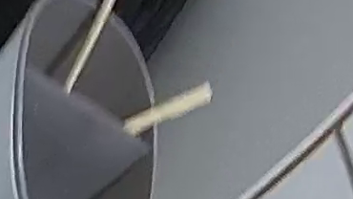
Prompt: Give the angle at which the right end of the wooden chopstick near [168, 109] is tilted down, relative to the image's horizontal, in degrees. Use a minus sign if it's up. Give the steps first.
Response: Ends: right [212, 90]; left [124, 128]
Result: -23

